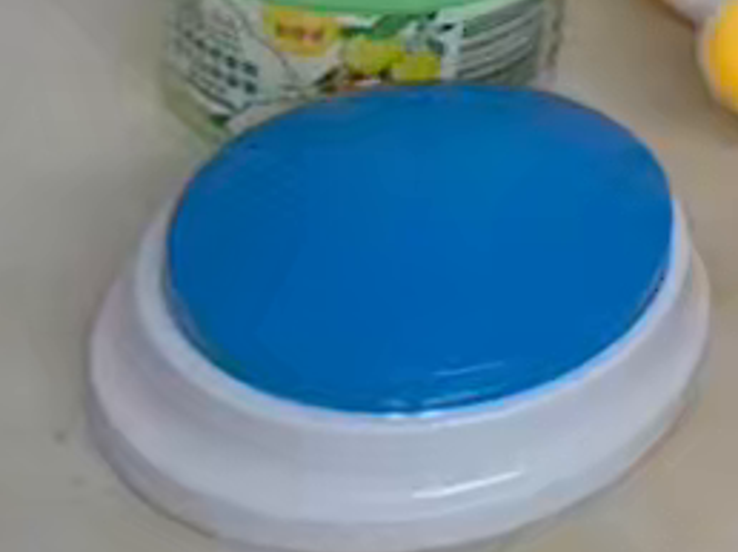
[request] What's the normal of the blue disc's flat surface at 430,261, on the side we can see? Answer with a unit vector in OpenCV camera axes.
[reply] (0.04, -0.64, -0.77)
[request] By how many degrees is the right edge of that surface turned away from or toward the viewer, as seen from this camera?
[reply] Away by 4 deg
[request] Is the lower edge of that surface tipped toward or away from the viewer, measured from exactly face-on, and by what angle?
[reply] Toward by 40 deg
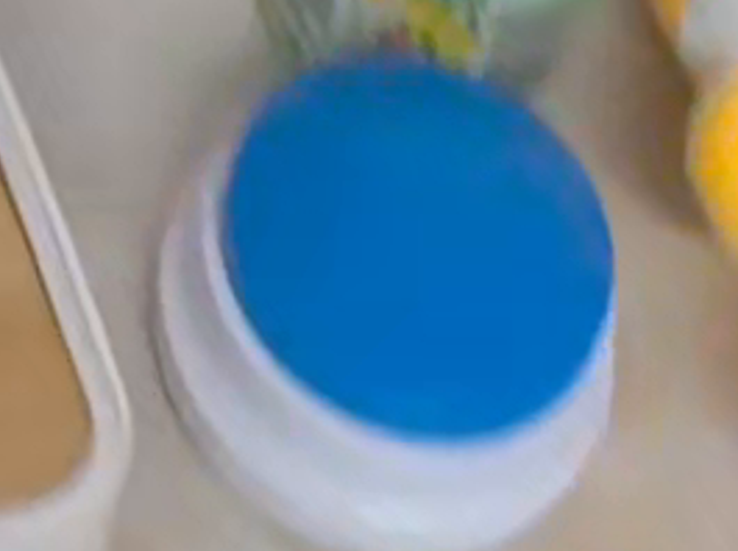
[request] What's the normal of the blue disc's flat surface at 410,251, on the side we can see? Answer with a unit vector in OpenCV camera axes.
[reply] (0.25, -0.54, -0.81)
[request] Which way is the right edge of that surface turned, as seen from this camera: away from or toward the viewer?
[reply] Away
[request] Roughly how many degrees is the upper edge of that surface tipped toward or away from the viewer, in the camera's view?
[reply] Away by 34 deg
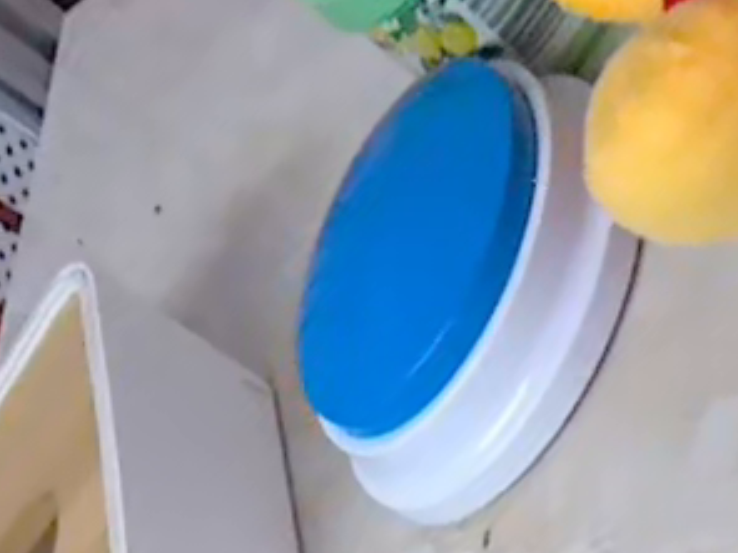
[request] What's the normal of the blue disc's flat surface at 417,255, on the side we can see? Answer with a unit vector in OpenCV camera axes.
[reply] (-0.75, -0.38, -0.54)
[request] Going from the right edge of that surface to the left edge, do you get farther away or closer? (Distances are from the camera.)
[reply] Farther away
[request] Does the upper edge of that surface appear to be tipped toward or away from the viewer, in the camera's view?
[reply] Away
